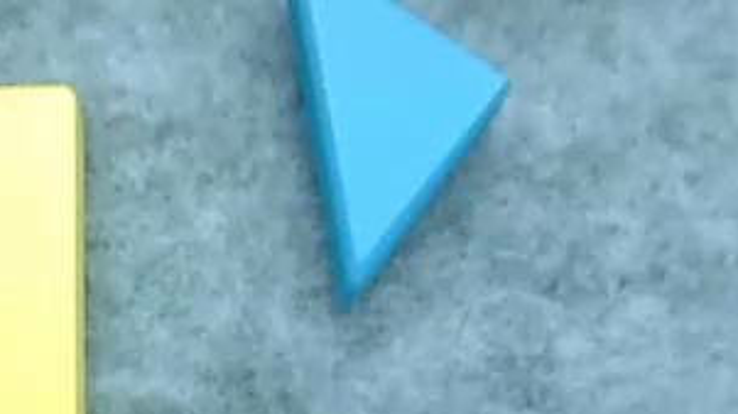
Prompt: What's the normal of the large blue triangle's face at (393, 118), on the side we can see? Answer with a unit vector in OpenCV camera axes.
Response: [0.11, -0.44, -0.89]

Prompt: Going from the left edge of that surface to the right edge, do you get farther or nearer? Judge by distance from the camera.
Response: farther

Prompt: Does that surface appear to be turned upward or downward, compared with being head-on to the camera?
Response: up

